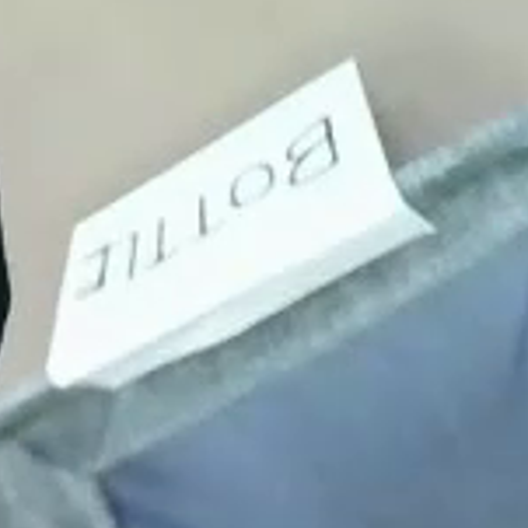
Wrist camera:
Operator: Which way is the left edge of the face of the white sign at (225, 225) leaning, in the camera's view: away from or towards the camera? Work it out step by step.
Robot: Normal (right, down, forward): (-0.53, -0.67, -0.52)
Result: Away
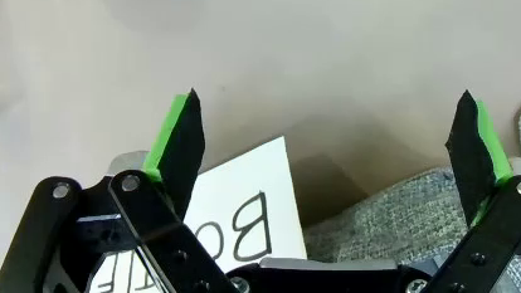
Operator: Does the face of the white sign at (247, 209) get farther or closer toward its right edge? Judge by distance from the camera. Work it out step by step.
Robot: Normal (right, down, forward): (-0.52, -0.55, -0.65)
Result: Closer
